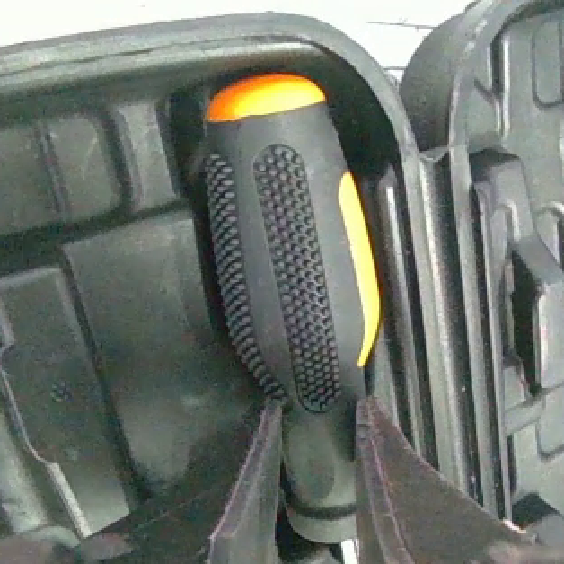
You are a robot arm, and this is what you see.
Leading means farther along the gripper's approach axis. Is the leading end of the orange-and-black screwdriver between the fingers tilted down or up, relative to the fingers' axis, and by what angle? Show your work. Ends: upper (255, 76); lower (319, 412)
Axis, lower to upper (right, down, forward): (-0.18, -0.95, -0.24)
Fingers: (0.04, -0.73, 0.69)
Result: up by 58°
